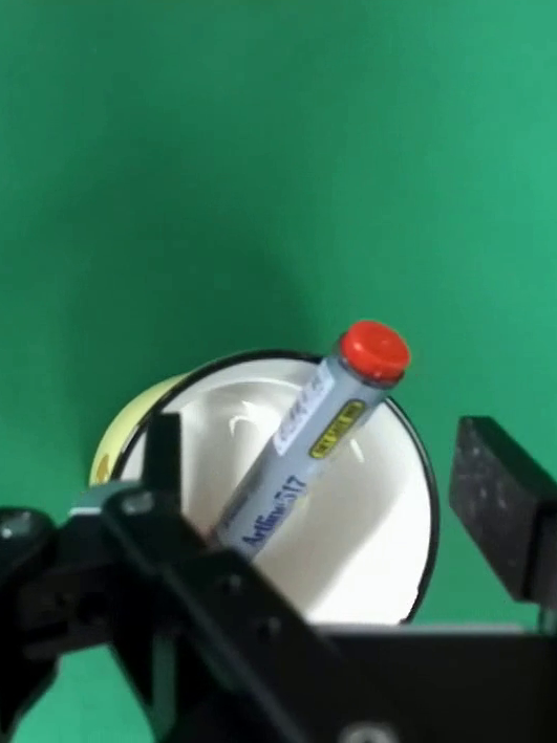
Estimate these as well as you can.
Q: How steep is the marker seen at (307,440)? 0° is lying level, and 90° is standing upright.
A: 36 degrees
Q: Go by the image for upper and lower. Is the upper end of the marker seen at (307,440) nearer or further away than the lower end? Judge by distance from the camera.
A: nearer
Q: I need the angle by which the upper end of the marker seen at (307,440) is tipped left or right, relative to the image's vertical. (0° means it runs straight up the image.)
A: 36 degrees right
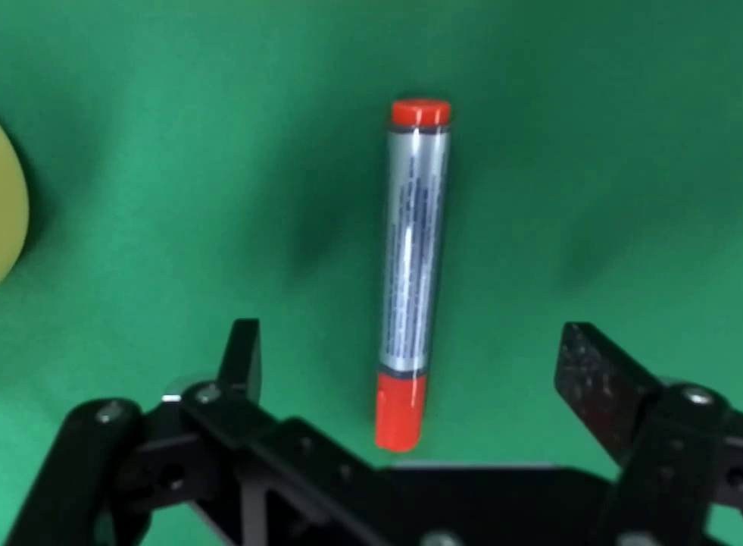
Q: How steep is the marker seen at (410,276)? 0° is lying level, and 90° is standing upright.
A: 1 degree
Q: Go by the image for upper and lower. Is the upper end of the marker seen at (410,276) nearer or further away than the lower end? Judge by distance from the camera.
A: nearer
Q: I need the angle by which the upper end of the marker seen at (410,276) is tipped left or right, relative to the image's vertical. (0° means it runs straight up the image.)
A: 4 degrees right
